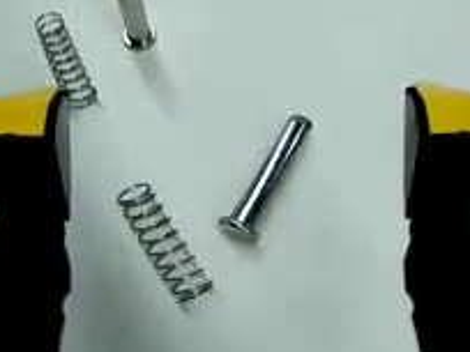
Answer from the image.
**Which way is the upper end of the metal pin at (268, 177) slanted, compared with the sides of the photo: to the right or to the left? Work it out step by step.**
Ends: upper (302, 116); lower (232, 236)
Result: right

